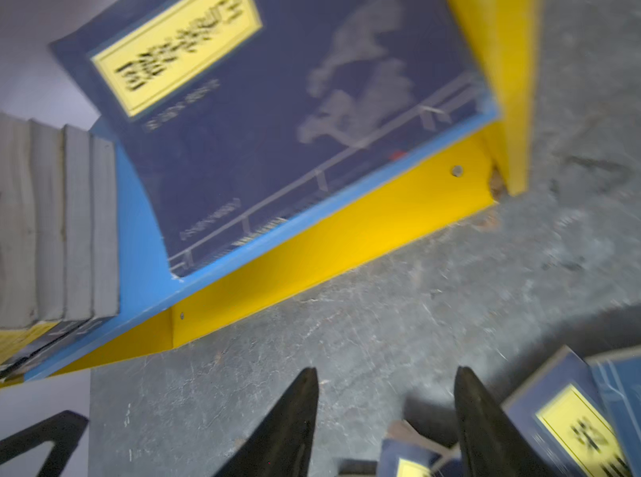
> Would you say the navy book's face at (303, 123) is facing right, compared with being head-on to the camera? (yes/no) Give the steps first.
Normal (right, down, forward): [-0.59, 0.03, -0.81]
Result: No
